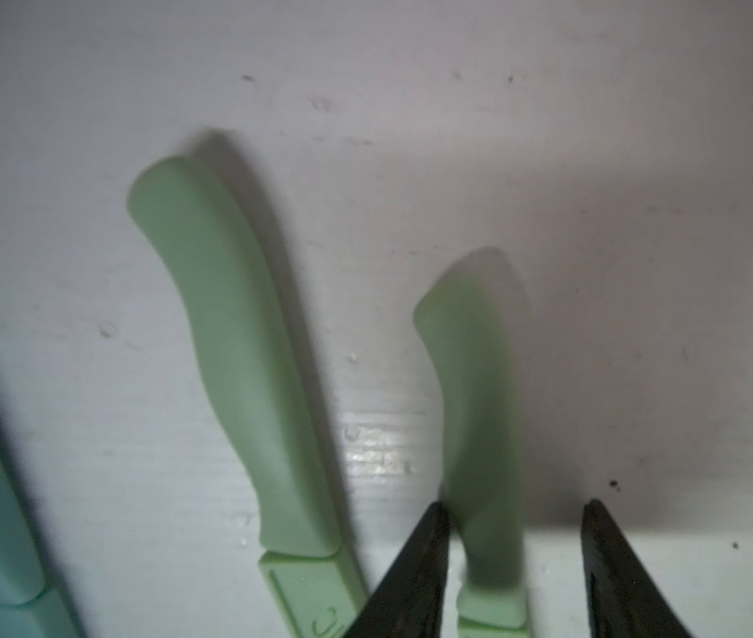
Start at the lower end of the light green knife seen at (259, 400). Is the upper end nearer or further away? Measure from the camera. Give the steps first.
Ends: upper (178, 157); lower (339, 637)
Axis, lower to upper (right, down, forward): (-0.23, -0.95, -0.19)
Result: nearer
